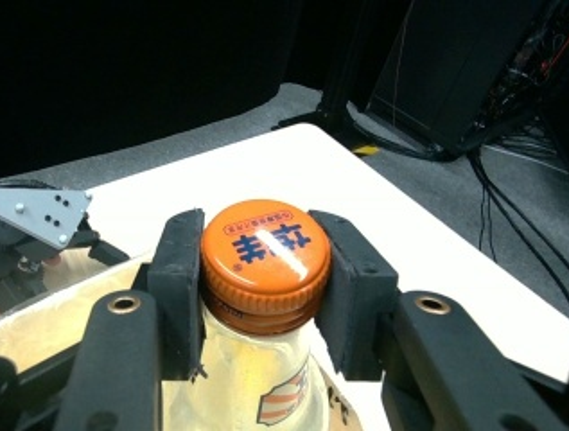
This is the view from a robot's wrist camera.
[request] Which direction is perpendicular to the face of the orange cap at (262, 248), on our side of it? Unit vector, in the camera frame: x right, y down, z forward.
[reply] (0.11, -0.76, -0.64)
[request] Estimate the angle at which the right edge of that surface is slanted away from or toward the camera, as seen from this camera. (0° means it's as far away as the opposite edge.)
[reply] 6 degrees away.
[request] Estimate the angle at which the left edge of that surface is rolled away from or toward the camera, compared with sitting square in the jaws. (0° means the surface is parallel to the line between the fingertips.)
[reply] 0 degrees.
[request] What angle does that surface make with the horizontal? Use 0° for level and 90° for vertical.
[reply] 6 degrees.
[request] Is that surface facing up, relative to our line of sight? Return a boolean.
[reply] True
